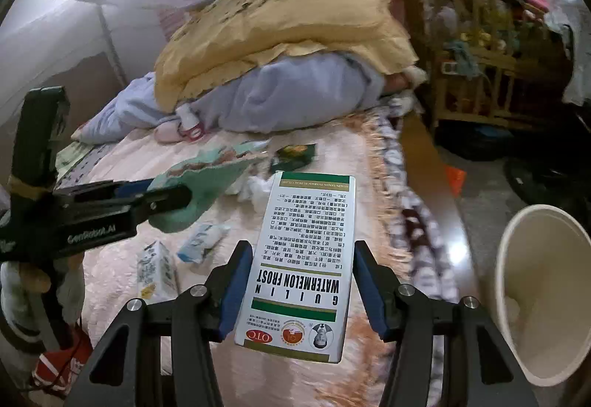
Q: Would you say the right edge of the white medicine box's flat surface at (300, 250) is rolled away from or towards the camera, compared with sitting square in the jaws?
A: Towards the camera.
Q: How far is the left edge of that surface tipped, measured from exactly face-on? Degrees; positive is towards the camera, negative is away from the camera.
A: -9
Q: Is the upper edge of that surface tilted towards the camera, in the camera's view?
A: No.
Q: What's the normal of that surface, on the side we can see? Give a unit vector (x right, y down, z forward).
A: [-0.17, -0.50, -0.85]
